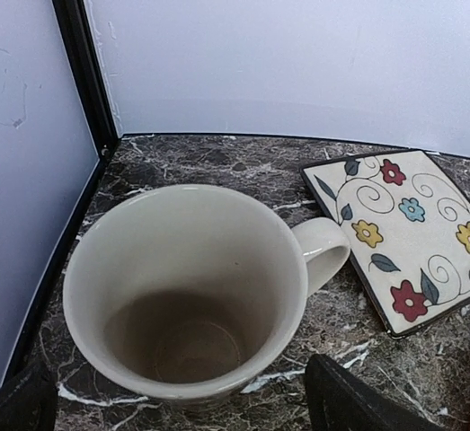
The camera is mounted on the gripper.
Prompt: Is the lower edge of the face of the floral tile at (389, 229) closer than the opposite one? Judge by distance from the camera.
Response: Yes

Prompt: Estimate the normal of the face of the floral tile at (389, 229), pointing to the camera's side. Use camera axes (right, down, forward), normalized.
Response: (0.05, -0.67, -0.74)

